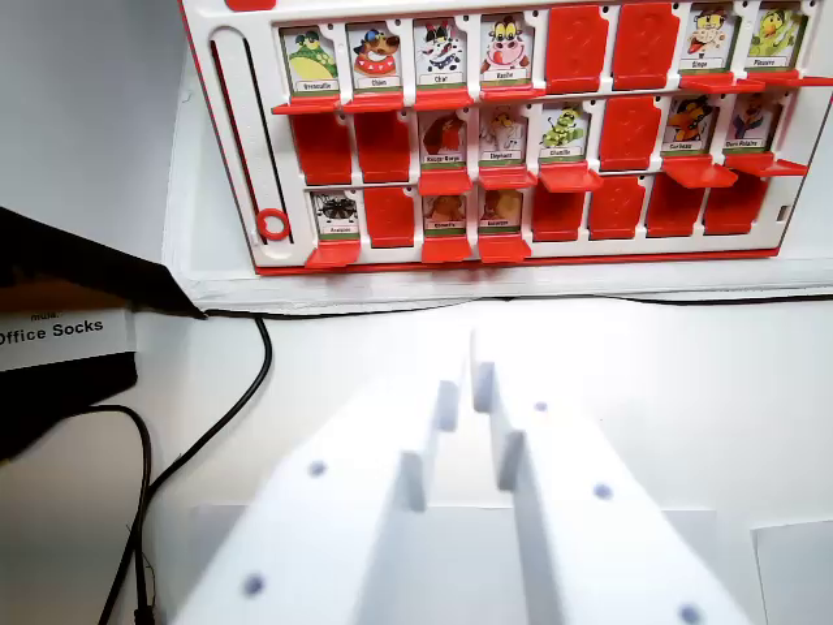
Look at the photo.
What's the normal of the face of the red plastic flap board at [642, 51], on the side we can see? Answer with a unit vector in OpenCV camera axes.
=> (-0.03, 0.55, -0.83)
